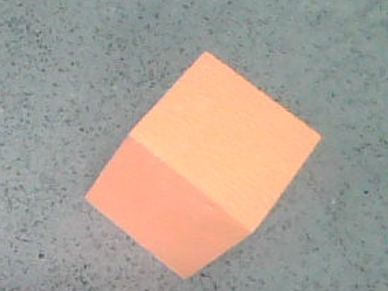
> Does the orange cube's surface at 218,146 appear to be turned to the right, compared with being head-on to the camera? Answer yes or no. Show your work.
Normal (right, down, forward): x=0.42, y=-0.47, z=-0.78
Result: Yes.
